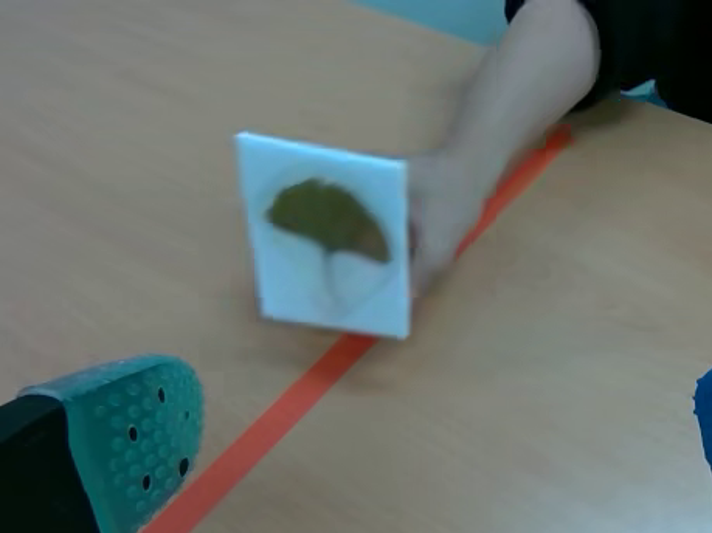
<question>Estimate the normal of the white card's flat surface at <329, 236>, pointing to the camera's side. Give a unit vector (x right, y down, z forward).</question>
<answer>[-0.28, 0.43, -0.86]</answer>
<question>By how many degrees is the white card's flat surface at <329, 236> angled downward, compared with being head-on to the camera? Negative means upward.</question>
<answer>25</answer>
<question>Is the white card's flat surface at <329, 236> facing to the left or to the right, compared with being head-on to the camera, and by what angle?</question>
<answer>20 deg to the left.</answer>
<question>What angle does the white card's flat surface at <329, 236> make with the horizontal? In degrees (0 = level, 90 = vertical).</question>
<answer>73 deg.</answer>
